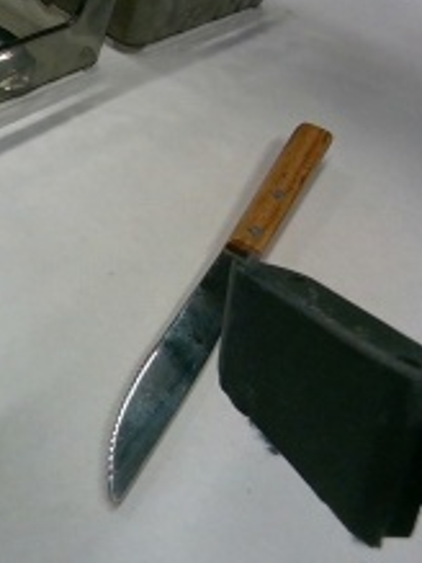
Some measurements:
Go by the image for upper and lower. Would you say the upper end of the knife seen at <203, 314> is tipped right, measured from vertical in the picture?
Yes
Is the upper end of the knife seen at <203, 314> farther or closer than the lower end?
Farther
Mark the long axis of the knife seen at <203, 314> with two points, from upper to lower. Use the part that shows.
<314, 125> and <97, 490>
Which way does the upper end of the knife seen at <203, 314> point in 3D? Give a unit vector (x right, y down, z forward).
(0.36, -0.63, 0.69)
